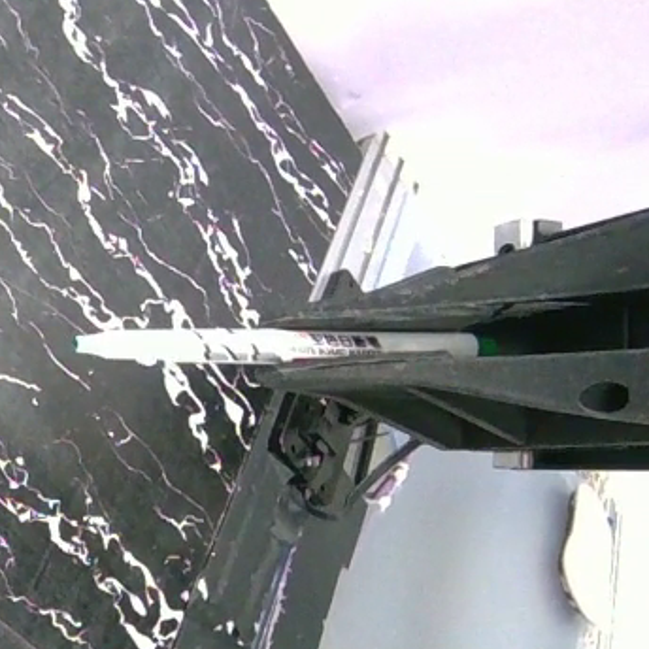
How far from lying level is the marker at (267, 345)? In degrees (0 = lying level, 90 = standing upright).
32 deg
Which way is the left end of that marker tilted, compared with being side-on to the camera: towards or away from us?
towards
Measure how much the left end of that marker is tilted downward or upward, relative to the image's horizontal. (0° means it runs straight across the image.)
0 deg
